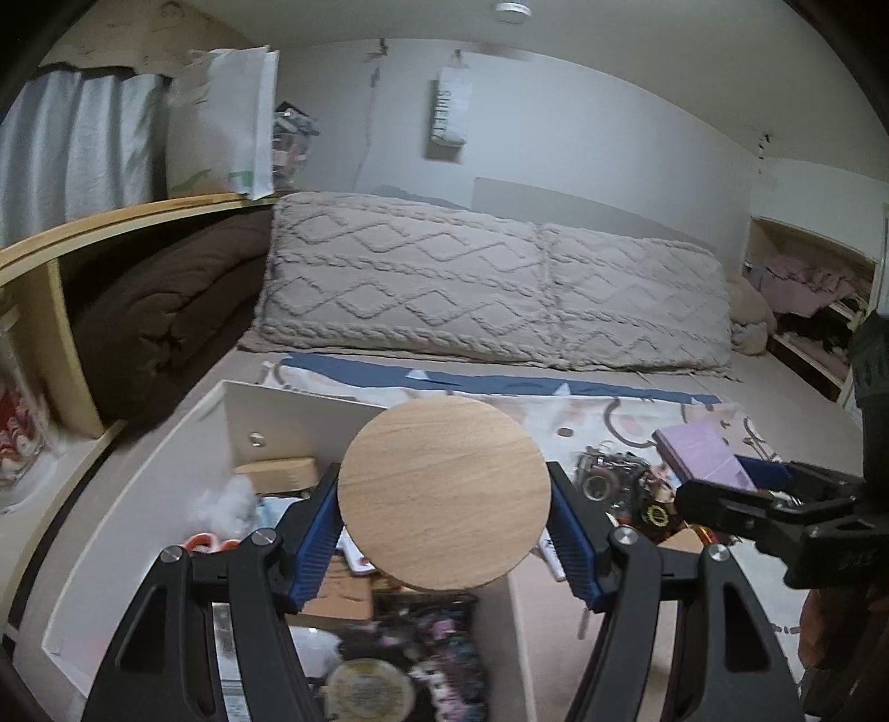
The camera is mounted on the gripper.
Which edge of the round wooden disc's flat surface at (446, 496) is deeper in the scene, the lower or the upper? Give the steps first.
Normal (right, down, forward): x=0.07, y=-0.65, z=-0.76
Result: Upper
